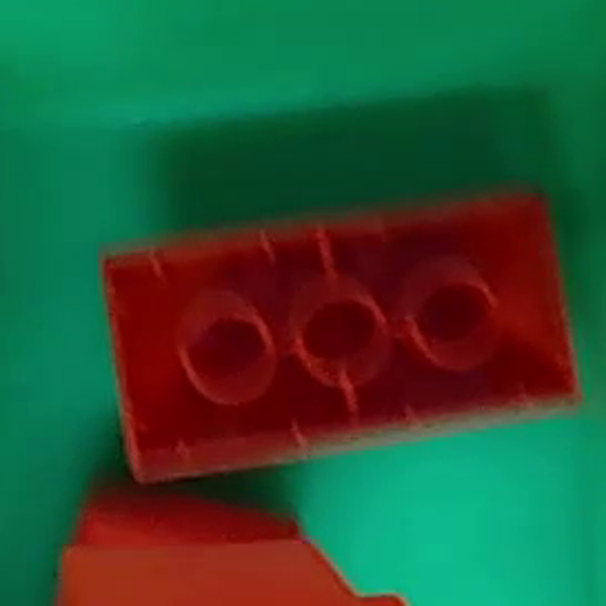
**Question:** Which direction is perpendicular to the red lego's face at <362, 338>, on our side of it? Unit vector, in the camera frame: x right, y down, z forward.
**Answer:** (0.03, 0.02, -1.00)

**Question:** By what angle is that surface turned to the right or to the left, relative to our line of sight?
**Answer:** 4° to the right

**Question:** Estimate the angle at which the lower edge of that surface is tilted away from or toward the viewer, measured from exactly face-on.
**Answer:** 3° away from the viewer

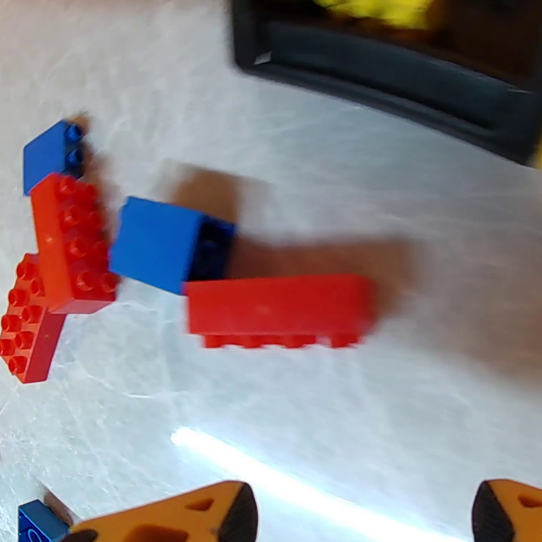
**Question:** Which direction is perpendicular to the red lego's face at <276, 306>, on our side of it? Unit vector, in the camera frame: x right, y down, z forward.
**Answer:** (-0.38, -0.07, -0.92)

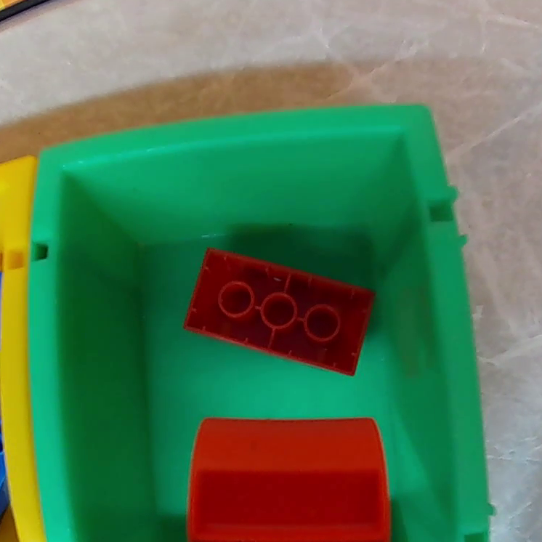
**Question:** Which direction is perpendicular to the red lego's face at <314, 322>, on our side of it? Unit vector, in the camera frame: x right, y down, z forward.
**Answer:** (-0.11, -0.21, -0.97)

